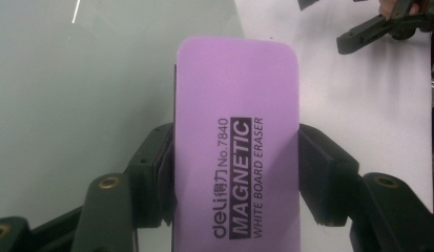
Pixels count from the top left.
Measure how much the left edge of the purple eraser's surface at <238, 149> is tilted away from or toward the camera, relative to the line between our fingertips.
7 degrees toward

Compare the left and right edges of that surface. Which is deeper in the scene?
Right

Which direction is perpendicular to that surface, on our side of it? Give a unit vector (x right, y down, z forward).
x=0.15, y=-0.18, z=-0.97

